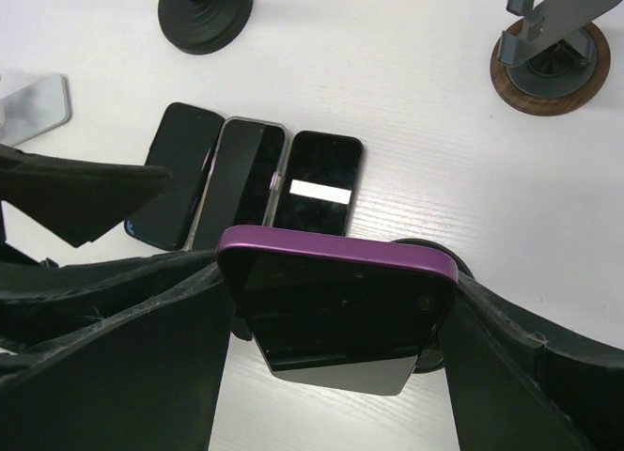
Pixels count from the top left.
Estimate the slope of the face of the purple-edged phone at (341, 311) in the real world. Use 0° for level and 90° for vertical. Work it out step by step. Normal (right, down, forward): x=-0.16, y=0.78, z=-0.61
Up: x=-0.33, y=-0.12, z=-0.94
Result: 58°
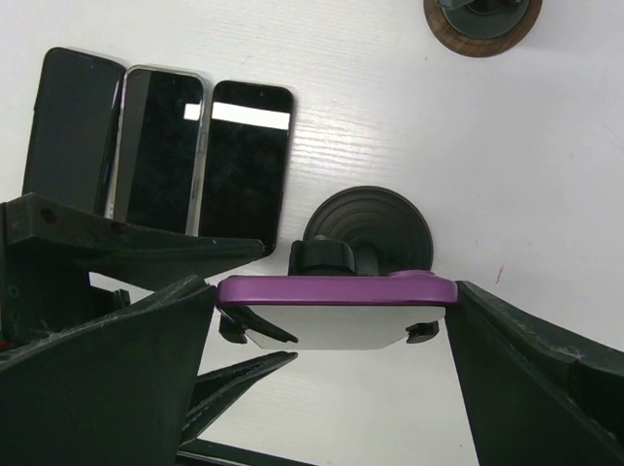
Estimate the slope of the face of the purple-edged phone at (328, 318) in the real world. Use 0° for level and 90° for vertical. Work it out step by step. Normal (right, down, forward): x=0.00, y=0.92, z=-0.39
Up: x=-0.11, y=0.12, z=-0.99
Result: 60°
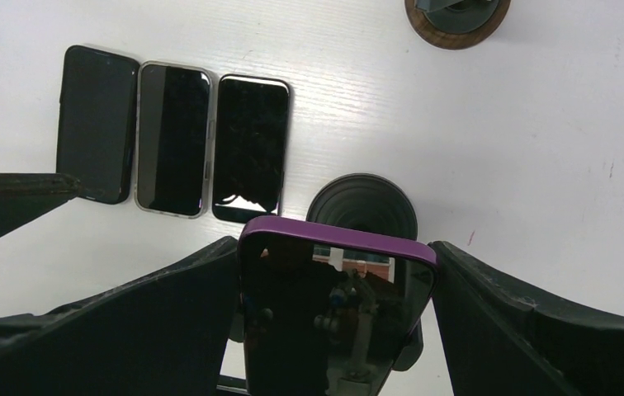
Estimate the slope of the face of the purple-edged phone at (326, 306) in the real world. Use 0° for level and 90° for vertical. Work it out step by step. Normal (right, down, forward): x=-0.09, y=0.45, z=-0.89
Up: x=-0.14, y=0.20, z=-0.97
Result: 16°
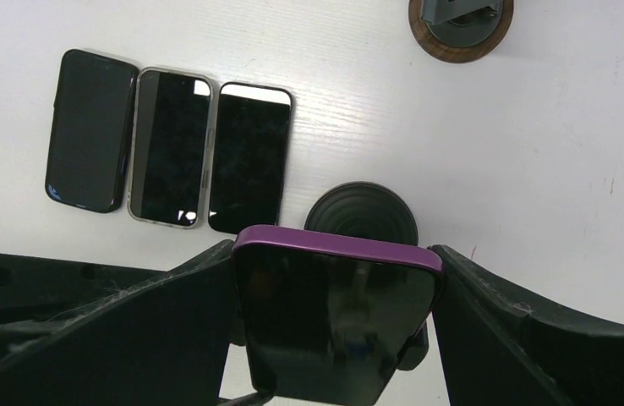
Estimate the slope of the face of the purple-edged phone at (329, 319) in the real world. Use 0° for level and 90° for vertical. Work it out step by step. Normal (right, down, forward): x=-0.12, y=0.54, z=-0.83
Up: x=-0.12, y=0.15, z=-0.98
Result: 25°
